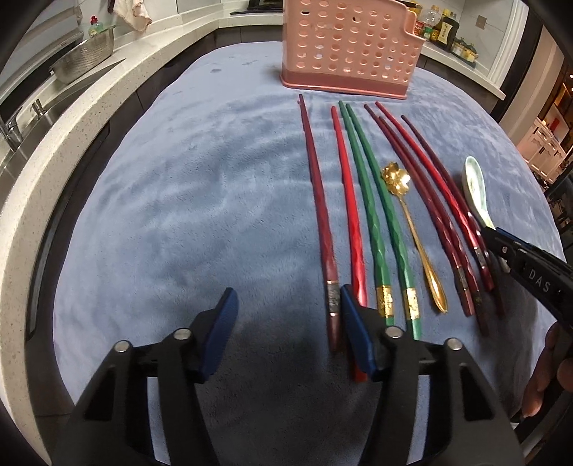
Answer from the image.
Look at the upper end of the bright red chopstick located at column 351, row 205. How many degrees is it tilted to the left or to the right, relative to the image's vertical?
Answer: 8° to the left
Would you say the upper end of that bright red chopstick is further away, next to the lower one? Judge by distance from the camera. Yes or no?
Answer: yes
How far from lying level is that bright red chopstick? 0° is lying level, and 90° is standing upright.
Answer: 0°
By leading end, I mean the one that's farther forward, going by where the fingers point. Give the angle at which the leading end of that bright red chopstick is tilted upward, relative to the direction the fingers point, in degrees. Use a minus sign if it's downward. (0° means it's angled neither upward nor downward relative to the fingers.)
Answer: 48
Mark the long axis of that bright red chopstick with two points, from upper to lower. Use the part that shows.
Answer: column 332, row 106 and column 360, row 307
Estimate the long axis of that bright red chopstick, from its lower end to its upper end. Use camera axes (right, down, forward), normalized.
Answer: x=0.04, y=-0.89, z=0.45
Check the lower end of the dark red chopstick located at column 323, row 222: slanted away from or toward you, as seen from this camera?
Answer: toward me
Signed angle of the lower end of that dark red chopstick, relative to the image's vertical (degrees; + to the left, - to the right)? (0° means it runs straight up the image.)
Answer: -8
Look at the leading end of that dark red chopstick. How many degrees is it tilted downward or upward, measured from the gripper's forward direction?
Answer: 49° upward
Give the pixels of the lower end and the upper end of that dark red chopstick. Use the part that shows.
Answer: column 336, row 351 and column 300, row 94
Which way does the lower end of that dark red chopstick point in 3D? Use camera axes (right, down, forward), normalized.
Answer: x=0.05, y=0.90, z=-0.44
